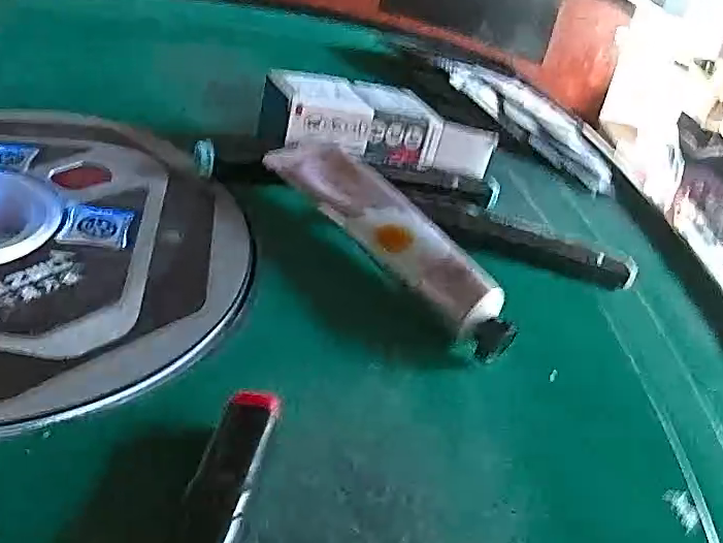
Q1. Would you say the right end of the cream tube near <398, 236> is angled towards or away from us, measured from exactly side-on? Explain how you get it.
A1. Ends: right <505, 347>; left <281, 135>
Axis, left to right (right, down, forward): x=0.59, y=0.61, z=-0.53
Result: Towards us

